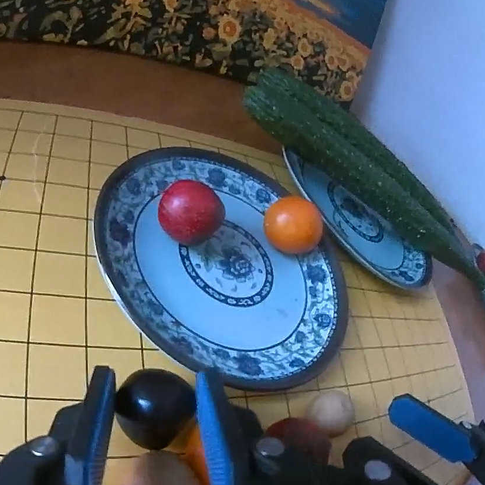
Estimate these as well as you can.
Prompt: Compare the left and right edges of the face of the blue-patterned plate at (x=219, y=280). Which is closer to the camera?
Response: left

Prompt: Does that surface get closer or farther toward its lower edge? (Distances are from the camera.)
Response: closer

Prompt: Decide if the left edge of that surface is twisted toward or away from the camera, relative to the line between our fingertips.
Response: toward

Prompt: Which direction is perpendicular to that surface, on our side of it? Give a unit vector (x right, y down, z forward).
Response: (0.51, -0.59, -0.63)

